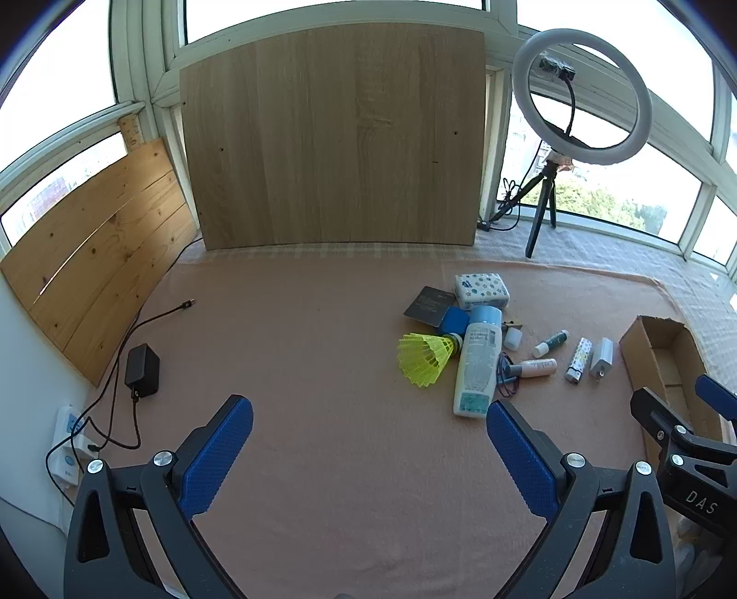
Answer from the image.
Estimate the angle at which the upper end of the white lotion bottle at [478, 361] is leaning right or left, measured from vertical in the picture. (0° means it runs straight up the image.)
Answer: 8° right
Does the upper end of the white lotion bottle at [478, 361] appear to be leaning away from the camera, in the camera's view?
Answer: yes
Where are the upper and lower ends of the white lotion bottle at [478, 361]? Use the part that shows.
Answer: [484, 305] and [468, 417]
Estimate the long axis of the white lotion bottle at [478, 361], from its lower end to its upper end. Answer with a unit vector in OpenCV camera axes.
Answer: x=0.31, y=-0.78, z=0.55
